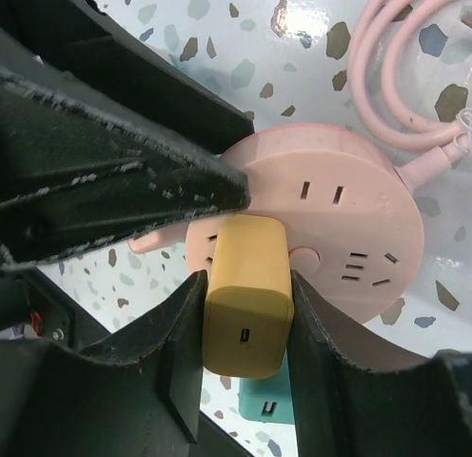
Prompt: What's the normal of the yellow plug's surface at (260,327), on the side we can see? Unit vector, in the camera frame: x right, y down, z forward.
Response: x=-0.07, y=0.42, z=-0.91

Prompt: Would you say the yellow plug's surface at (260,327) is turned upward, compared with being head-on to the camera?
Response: Nope.

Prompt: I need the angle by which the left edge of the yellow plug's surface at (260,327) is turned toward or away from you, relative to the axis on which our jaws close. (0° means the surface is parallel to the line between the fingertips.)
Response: 2 deg away from me.

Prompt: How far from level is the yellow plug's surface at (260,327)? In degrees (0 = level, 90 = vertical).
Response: 33 deg.

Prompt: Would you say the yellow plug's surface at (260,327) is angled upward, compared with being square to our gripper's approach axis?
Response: Yep.

